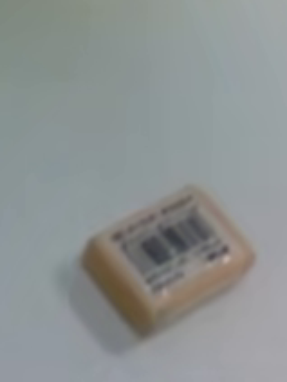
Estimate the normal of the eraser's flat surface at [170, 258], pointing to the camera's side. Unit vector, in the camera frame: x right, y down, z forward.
(0.30, -0.49, -0.82)
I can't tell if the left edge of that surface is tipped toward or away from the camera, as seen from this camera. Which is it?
Toward
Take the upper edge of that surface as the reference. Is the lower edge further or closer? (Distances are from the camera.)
Closer
